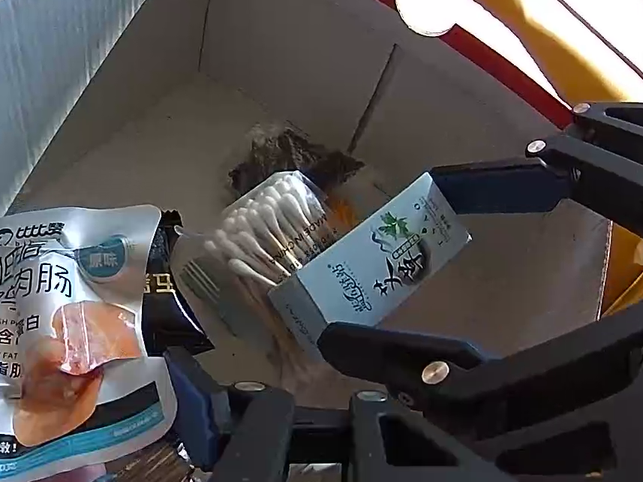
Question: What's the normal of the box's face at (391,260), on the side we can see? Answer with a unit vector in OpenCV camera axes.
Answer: [0.29, -0.32, -0.90]

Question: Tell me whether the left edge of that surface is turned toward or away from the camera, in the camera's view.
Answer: Toward.

